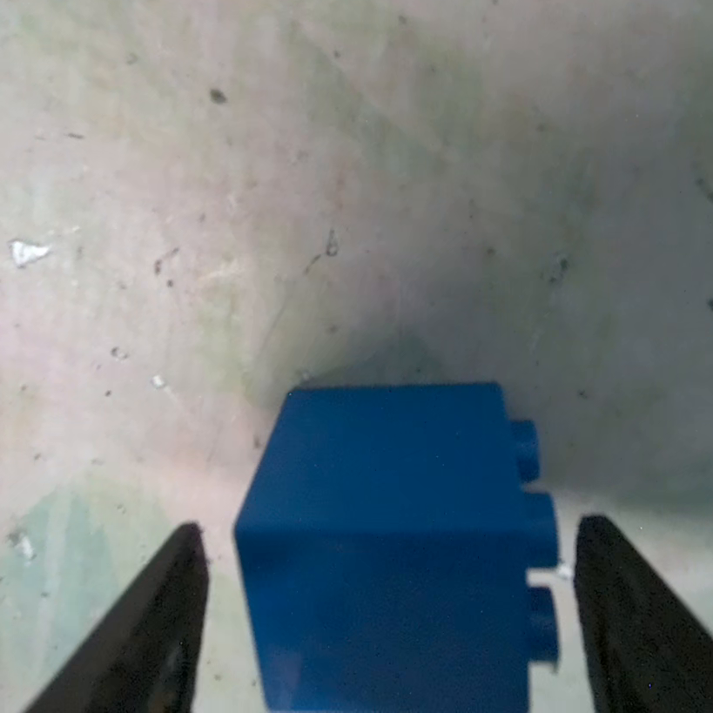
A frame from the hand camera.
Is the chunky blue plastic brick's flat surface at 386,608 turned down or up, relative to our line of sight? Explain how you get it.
Normal (right, down, forward): (-0.14, 0.41, -0.90)
Result: Down.
